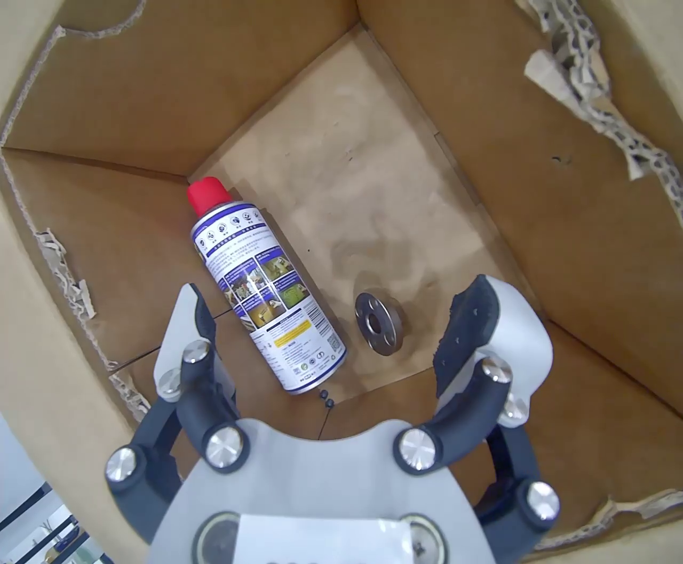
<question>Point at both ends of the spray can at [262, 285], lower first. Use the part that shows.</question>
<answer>[319, 384] and [203, 178]</answer>
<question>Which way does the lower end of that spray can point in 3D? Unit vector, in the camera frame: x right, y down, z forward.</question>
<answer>x=0.49, y=0.87, z=0.05</answer>
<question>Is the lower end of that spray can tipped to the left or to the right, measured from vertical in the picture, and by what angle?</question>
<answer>29 deg right.</answer>
